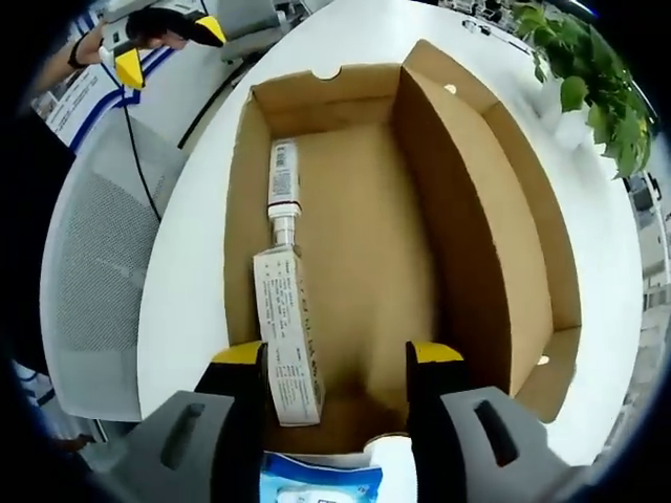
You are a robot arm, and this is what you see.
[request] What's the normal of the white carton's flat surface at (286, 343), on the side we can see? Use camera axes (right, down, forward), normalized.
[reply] x=-0.06, y=-0.26, z=-0.96
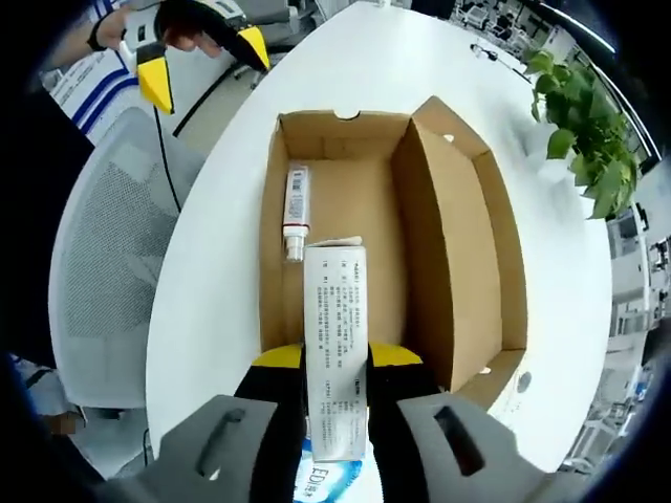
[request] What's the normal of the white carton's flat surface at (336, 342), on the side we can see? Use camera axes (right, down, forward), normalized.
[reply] x=0.06, y=-0.18, z=-0.98
